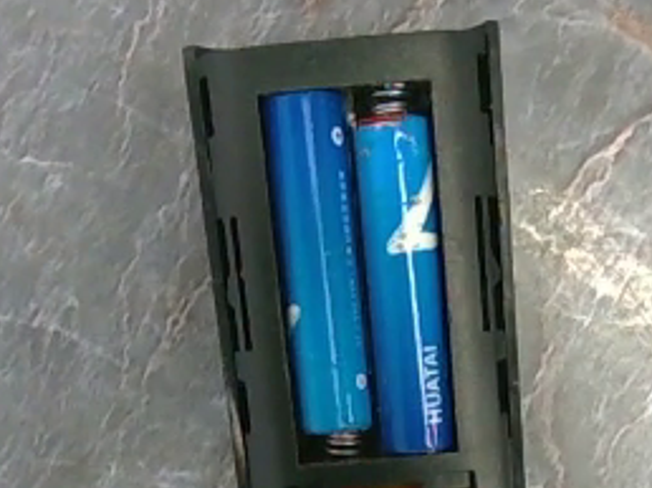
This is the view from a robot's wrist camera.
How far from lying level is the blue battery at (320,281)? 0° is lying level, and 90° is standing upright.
1°.
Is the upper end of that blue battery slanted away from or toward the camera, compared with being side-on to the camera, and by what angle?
Away by 3°.
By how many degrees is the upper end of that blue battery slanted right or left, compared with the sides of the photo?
Left by 6°.
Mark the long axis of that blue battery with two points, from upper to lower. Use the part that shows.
(301,93) and (338,454)
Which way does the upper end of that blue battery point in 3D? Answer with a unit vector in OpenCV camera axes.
[-0.09, -0.99, 0.09]
